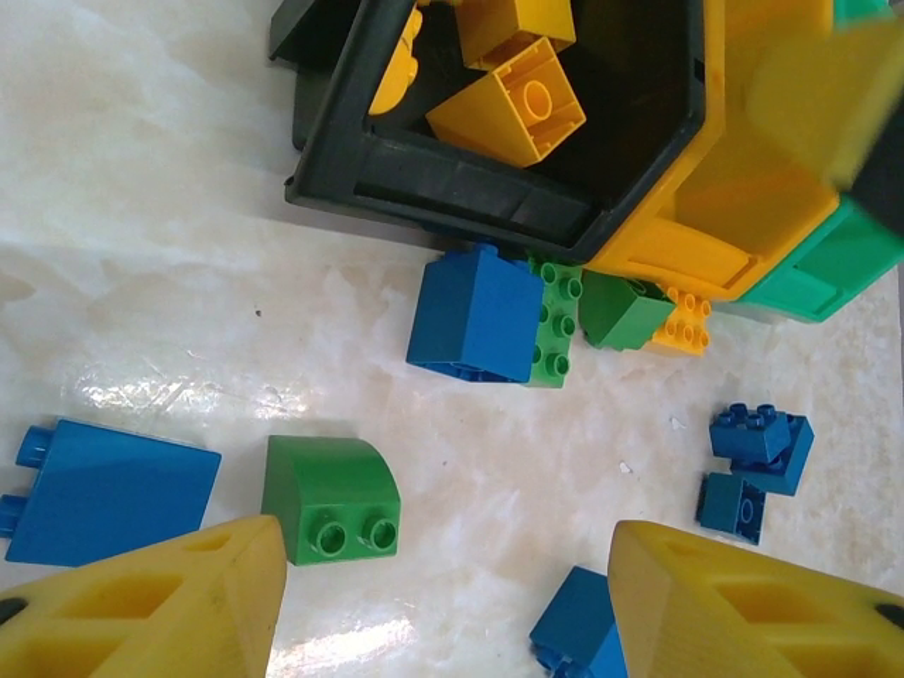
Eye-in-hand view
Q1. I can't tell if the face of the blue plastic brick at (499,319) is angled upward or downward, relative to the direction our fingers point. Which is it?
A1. Up.

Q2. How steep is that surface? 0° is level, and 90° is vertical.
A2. 1°.

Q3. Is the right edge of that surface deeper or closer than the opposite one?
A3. Deeper.

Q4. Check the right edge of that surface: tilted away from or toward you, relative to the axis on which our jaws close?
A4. Away.

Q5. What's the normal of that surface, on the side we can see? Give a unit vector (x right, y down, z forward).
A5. [0.60, -0.05, -0.80]

